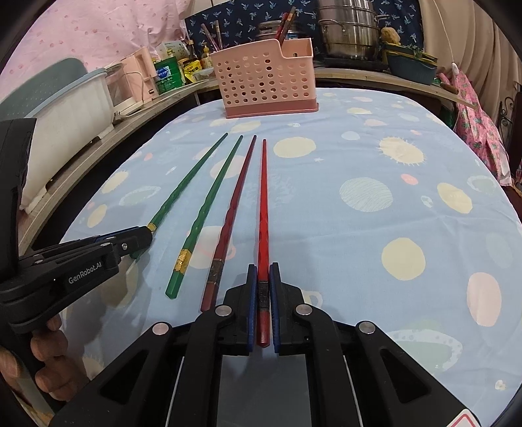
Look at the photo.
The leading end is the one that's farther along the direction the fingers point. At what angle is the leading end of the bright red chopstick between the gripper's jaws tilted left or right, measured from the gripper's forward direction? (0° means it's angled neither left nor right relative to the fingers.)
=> 0°.
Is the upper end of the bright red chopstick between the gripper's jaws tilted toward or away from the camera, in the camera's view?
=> Away.
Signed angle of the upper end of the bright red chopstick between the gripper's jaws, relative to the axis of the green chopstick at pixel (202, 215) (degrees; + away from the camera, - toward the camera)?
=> 5
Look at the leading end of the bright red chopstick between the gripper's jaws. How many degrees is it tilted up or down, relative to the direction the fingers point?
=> 30° up.
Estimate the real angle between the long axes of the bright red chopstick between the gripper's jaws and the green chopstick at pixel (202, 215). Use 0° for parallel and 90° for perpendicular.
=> 9°.
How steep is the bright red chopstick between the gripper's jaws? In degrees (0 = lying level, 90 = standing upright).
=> 3°.
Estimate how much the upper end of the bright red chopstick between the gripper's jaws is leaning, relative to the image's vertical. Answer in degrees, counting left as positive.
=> 0
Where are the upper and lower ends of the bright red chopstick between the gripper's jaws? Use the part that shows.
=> (264, 139) and (263, 347)
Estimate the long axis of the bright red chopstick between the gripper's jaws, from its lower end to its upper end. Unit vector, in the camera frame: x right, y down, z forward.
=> x=0.01, y=-0.68, z=0.74
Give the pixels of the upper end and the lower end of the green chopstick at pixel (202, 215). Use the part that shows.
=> (242, 135) and (169, 298)
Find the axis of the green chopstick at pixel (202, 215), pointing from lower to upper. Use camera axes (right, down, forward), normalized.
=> x=0.15, y=-0.72, z=0.68
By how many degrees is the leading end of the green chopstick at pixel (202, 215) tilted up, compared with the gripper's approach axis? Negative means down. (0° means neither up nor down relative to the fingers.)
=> 34
